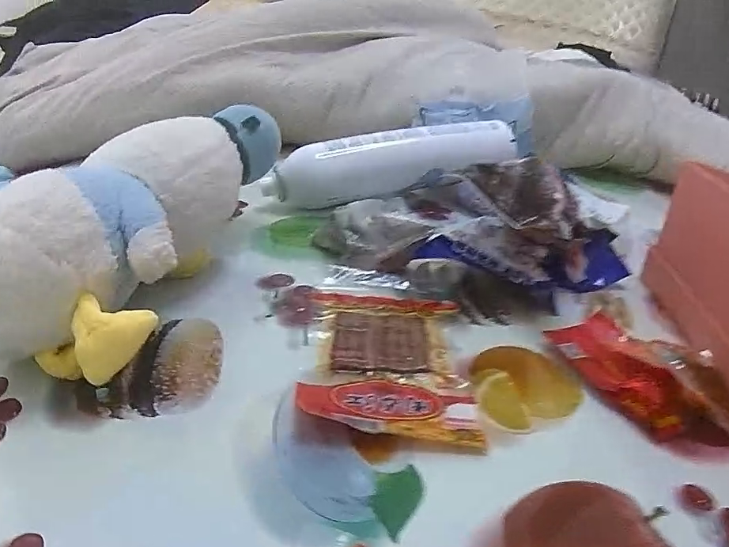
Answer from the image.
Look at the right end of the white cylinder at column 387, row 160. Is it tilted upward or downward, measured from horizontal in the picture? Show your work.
Ends: right column 514, row 135; left column 264, row 195
Result: Upward.
